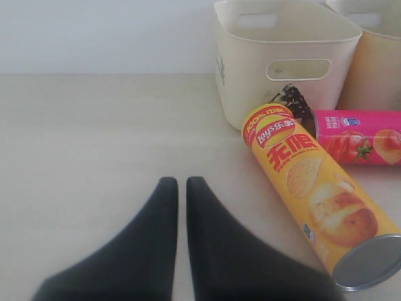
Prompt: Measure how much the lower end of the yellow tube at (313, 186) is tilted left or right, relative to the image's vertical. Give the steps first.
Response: Ends: lower (383, 280); upper (256, 109)
Result: 37° right.

